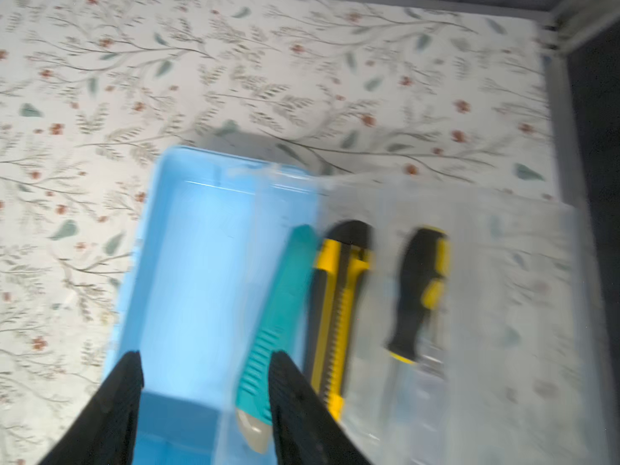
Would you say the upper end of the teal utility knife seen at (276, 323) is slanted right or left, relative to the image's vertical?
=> Right.
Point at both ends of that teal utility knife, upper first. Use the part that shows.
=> (310, 226) and (236, 439)
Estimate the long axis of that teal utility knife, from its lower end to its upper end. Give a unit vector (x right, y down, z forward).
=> x=0.31, y=-0.89, z=0.33
